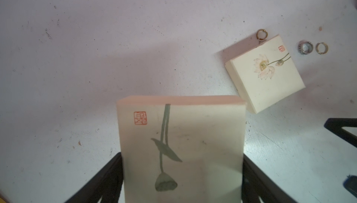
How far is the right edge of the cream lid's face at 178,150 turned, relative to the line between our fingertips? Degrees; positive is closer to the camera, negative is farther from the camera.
4
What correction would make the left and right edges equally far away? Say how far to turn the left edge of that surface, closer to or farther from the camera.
Turn it 5° closer to the camera
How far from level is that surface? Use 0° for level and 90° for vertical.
12°
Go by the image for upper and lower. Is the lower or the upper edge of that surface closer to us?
Upper
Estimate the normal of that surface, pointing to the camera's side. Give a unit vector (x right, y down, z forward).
(-0.07, 0.22, -0.97)
